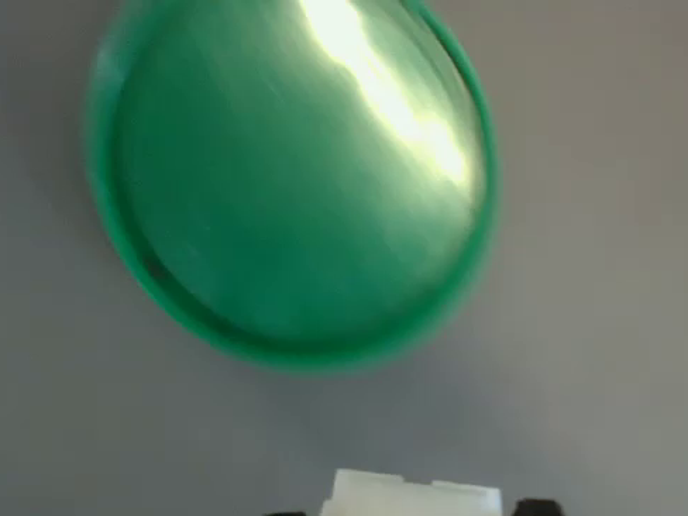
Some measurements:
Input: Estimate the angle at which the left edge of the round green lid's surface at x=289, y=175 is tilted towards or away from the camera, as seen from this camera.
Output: Away from the camera by 5°.
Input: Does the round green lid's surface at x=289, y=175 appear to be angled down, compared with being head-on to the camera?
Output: Yes.
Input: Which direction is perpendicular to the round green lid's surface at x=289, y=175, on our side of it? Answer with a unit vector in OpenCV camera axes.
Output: [-0.03, 0.27, -0.96]
